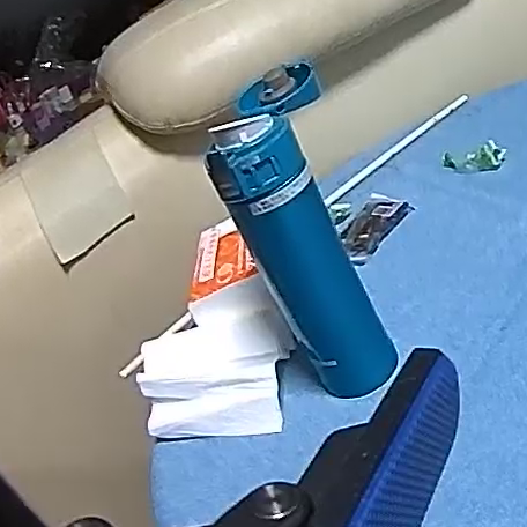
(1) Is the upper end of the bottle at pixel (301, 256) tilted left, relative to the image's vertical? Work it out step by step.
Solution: Ends: upper (239, 116); lower (371, 391)
Result: yes
